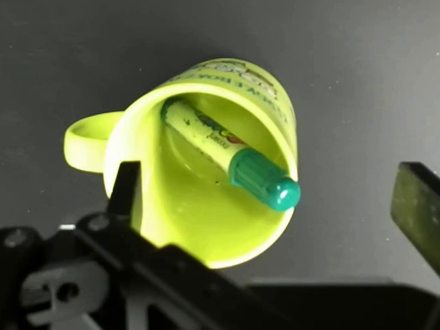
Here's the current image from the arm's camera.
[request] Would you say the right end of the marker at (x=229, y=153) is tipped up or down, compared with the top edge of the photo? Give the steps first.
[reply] Ends: right (x=295, y=205); left (x=166, y=103)
Result: Down.
